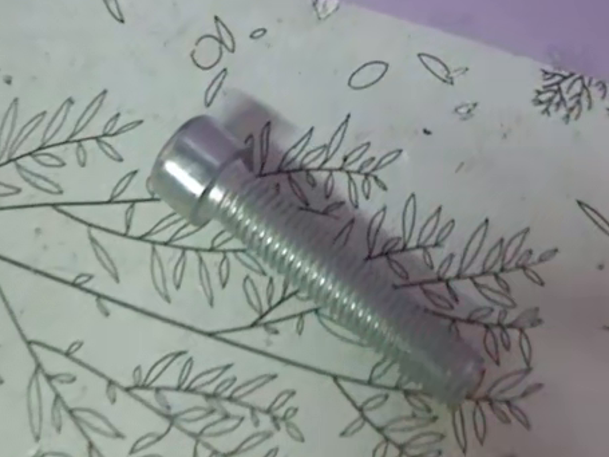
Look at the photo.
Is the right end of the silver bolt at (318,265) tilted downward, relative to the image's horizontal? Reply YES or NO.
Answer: YES
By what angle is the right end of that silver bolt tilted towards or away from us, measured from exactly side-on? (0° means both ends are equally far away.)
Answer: 2 deg towards us
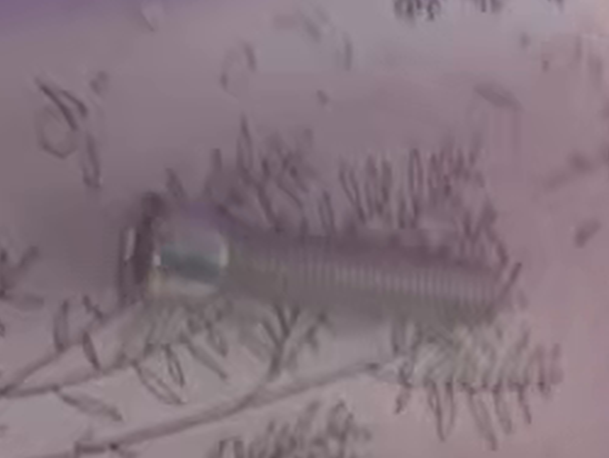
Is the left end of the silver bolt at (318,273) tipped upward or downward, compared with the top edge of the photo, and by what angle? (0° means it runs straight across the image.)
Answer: 9 deg upward
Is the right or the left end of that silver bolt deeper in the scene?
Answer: The right end
